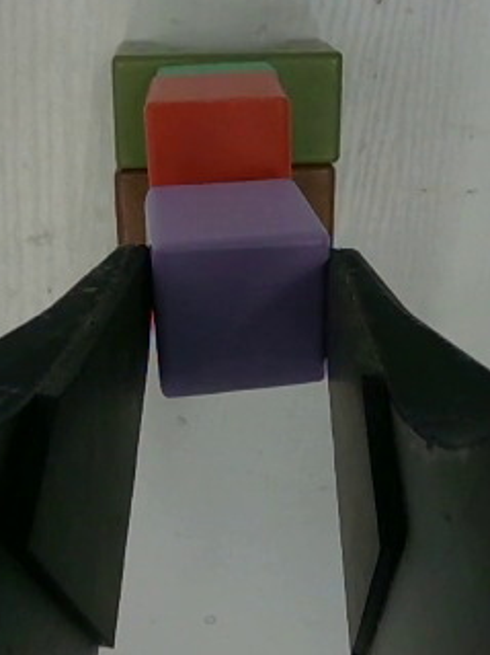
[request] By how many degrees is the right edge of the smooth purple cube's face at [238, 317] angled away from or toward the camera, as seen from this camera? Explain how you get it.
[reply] Normal (right, down, forward): (0.10, 0.49, -0.87)
Result: 6 degrees away from the camera
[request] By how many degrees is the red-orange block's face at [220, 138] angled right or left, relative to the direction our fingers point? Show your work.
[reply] Normal (right, down, forward): (0.04, 0.40, -0.92)
Fingers: (0.02, -0.86, 0.52)
Result: 4 degrees right
